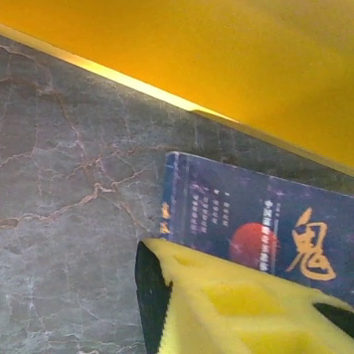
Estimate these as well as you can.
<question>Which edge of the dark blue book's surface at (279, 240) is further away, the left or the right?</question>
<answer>right</answer>
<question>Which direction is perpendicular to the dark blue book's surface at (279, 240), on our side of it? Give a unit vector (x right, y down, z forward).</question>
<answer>[0.64, -0.06, -0.76]</answer>
